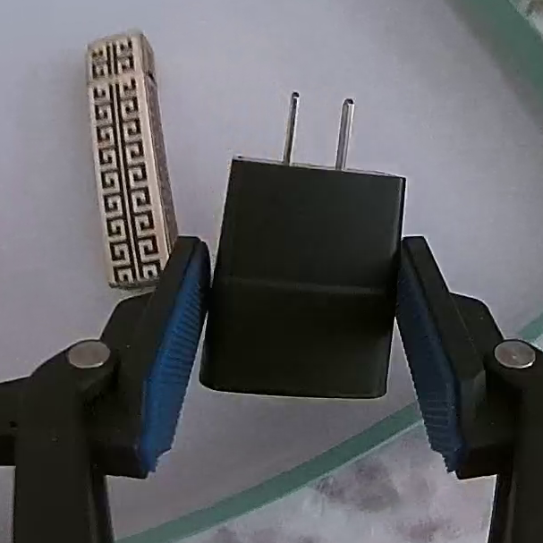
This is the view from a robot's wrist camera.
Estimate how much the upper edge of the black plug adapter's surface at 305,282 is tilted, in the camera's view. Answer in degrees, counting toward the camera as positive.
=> 3
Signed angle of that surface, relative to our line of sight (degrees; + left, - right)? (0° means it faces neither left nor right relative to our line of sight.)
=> -6
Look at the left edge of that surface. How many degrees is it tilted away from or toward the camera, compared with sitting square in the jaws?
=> 4° toward
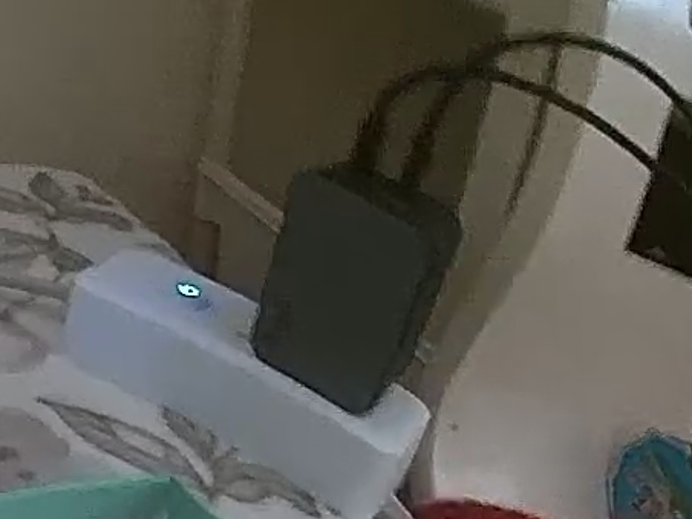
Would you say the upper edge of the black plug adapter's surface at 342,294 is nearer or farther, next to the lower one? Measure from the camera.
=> nearer
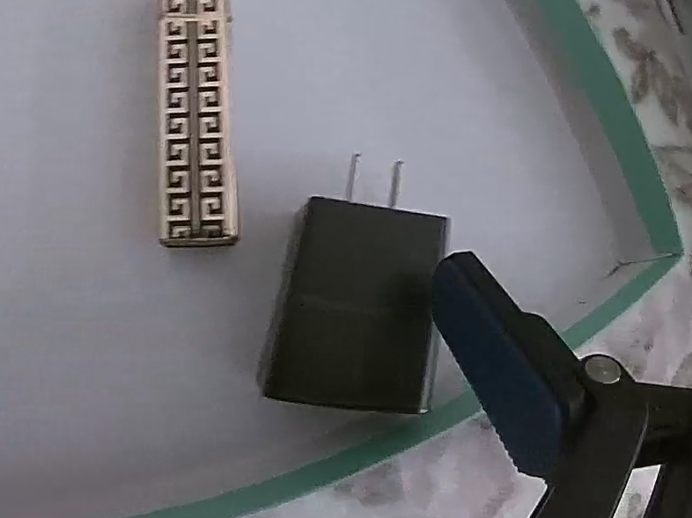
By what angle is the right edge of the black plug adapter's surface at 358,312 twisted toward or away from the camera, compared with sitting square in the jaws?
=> 3° toward
